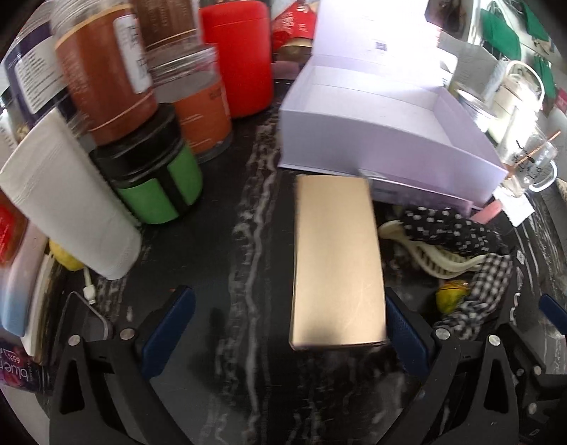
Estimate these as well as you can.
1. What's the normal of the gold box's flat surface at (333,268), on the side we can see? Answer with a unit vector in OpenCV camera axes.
(-0.06, -0.53, -0.85)
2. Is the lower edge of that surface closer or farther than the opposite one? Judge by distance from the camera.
Closer.
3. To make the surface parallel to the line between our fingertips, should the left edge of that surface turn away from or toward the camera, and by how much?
Turn it 5 degrees toward the camera.
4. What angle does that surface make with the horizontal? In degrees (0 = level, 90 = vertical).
2 degrees.
